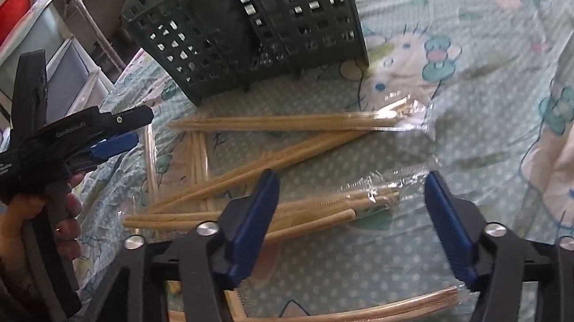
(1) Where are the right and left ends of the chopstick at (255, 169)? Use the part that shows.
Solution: (365, 125) and (146, 209)
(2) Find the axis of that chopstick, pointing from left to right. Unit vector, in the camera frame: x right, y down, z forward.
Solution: (0.91, -0.36, -0.18)
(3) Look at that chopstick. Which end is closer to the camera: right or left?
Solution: right
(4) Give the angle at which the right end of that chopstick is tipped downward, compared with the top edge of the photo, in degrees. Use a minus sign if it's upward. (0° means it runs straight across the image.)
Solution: -21
